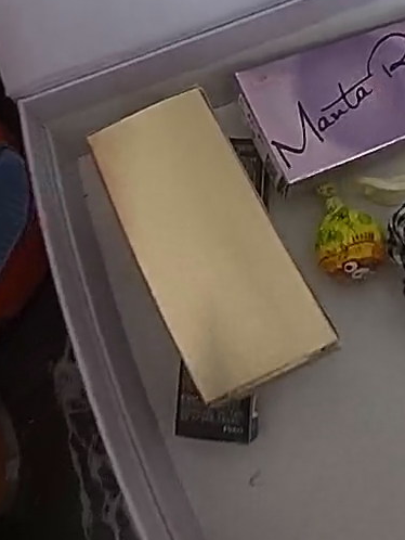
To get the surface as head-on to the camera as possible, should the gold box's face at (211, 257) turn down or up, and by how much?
Turn it 13° down.
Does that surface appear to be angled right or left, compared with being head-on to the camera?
Left.
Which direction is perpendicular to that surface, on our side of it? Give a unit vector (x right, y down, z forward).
x=-0.15, y=-0.21, z=-0.97
